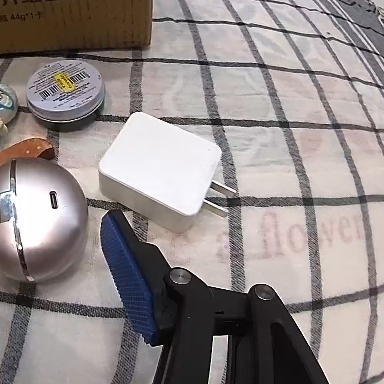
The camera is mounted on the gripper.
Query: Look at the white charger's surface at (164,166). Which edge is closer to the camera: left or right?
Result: The left edge
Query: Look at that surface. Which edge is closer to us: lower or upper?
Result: The lower edge
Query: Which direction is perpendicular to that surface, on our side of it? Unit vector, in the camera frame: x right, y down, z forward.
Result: [0.22, -0.45, -0.86]
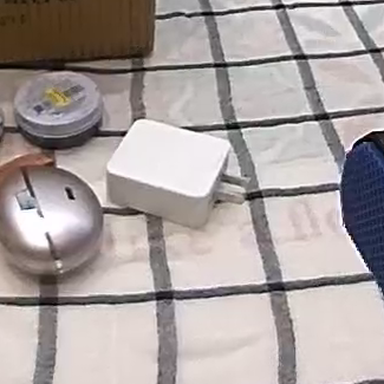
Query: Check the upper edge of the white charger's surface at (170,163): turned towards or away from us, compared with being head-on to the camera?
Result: Away from us
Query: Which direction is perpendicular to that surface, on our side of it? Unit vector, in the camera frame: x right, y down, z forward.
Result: [0.05, -0.68, -0.74]
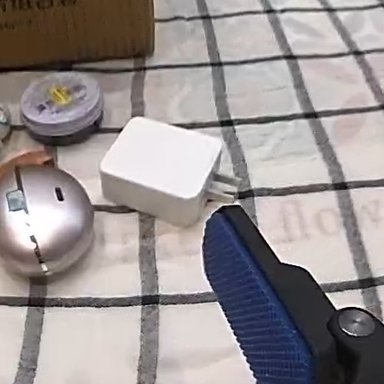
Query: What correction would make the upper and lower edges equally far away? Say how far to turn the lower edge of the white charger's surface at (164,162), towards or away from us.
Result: Turn it 43° away from us
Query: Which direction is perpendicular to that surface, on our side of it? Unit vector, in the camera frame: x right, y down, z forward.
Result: [0.03, -0.63, -0.77]
